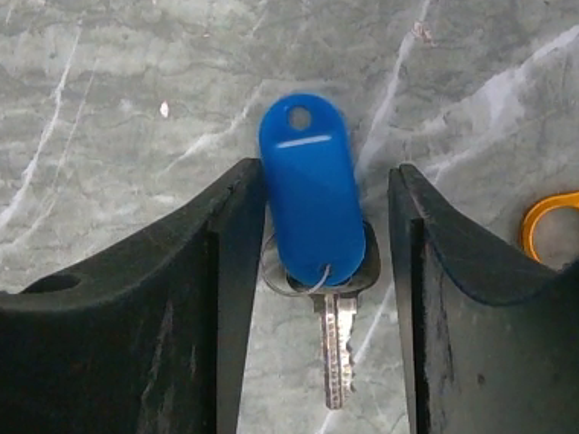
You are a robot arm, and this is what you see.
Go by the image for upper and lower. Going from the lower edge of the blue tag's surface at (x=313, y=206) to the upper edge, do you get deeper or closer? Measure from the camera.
closer
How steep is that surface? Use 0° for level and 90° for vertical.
3°
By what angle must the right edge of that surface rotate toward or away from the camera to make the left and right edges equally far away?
turn it 2° away from the camera
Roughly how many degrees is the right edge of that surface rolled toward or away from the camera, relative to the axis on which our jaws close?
1° away
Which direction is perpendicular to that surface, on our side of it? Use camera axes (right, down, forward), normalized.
x=-0.07, y=0.35, z=-0.94
